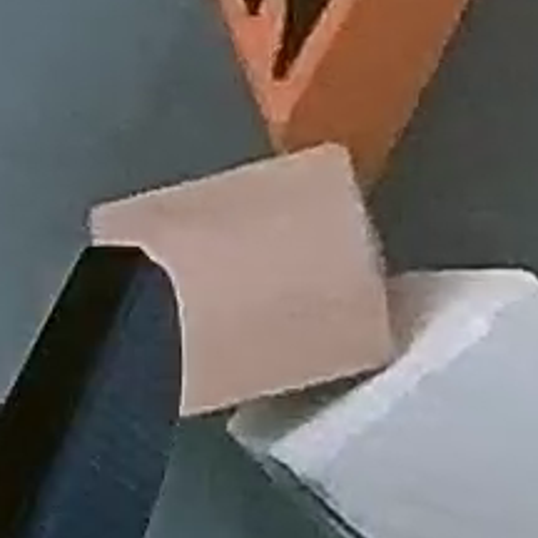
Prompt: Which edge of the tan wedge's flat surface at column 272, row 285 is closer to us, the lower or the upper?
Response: Lower.

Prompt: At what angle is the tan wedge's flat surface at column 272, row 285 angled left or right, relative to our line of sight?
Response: Left by 13 degrees.

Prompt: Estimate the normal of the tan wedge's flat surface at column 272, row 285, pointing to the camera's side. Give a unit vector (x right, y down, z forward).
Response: (-0.20, -0.53, -0.82)

